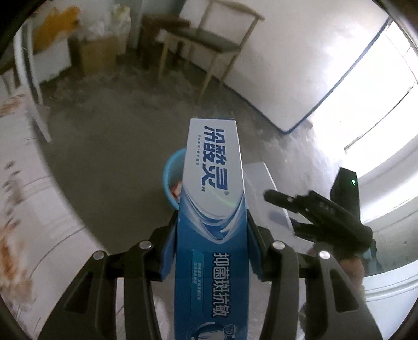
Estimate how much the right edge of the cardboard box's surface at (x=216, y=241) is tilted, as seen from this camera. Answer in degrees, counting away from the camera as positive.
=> 6
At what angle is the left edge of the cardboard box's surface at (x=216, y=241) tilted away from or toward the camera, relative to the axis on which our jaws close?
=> toward the camera by 3 degrees
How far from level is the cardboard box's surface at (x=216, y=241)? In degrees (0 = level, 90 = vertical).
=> 18 degrees
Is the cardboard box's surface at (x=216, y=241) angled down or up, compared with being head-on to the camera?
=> up
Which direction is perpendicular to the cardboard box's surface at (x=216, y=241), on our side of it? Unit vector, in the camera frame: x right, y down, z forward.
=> [0.06, -0.57, -0.82]
